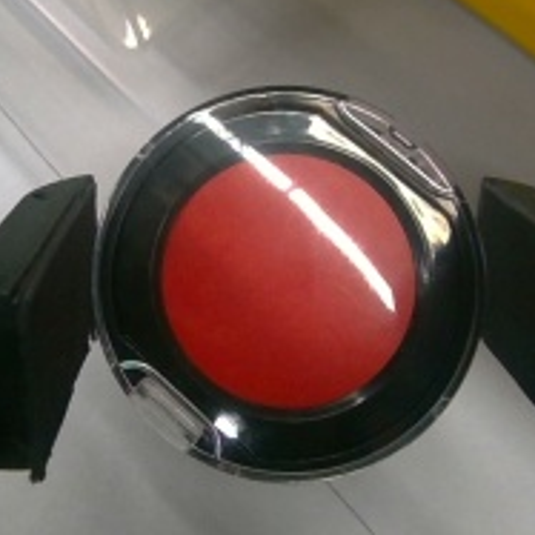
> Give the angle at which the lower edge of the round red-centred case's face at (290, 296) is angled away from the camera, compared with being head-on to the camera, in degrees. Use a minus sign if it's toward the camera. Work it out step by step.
Normal (right, down, forward): (0.02, -0.08, -1.00)
Result: -2
